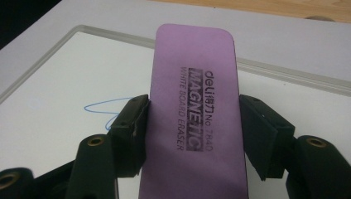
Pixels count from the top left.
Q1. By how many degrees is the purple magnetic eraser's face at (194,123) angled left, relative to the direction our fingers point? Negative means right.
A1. -1

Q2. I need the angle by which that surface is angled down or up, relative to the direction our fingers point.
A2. 39 degrees up

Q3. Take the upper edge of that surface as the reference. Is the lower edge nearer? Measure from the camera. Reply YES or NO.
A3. YES

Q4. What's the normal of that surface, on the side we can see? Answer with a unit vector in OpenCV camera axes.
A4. x=0.02, y=-0.36, z=-0.93

